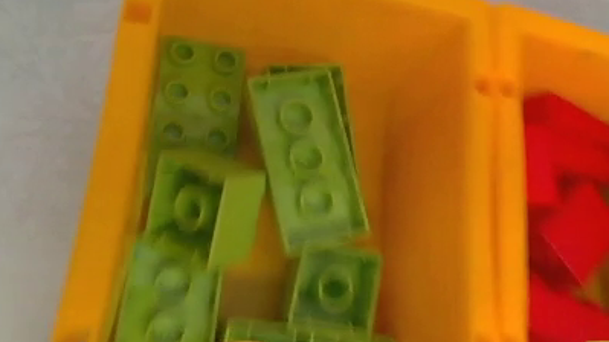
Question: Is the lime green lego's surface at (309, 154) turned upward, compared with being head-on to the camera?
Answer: yep

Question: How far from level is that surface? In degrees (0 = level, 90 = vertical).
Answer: 5°

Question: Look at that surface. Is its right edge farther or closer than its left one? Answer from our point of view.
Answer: farther

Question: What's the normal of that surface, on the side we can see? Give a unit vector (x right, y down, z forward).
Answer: (0.17, -0.23, -0.96)

